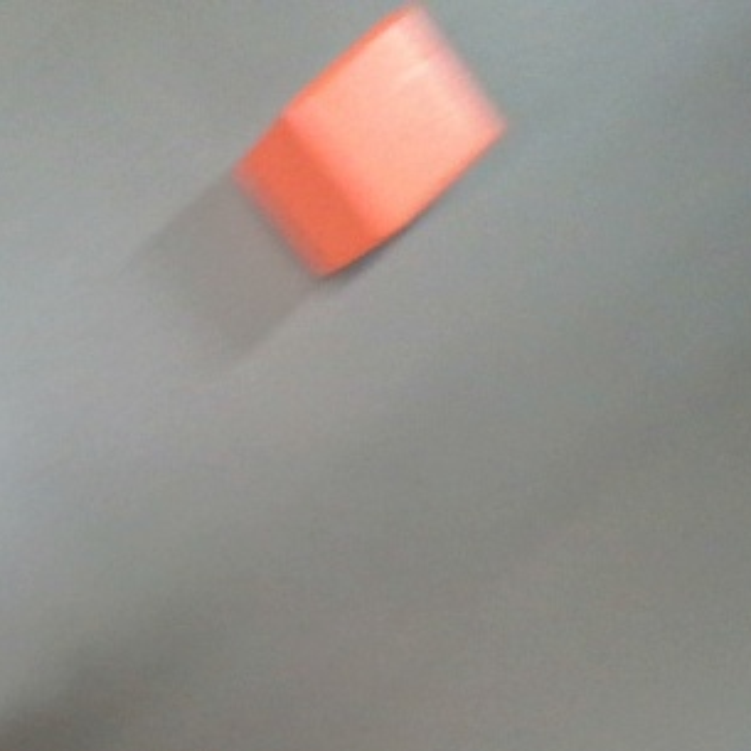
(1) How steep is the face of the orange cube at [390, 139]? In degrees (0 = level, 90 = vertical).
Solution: 5°
